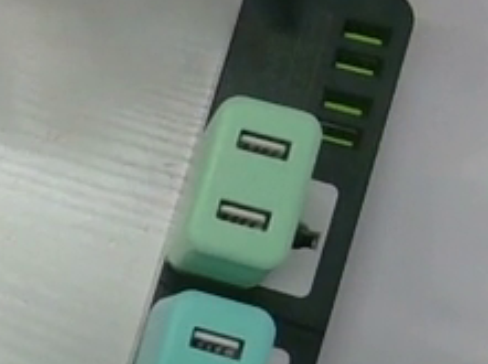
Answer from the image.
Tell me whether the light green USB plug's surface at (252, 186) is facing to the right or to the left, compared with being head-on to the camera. Right
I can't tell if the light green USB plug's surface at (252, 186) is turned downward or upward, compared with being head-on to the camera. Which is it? Up
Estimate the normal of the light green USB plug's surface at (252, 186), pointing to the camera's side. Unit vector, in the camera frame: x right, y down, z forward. x=0.14, y=-0.22, z=-0.96
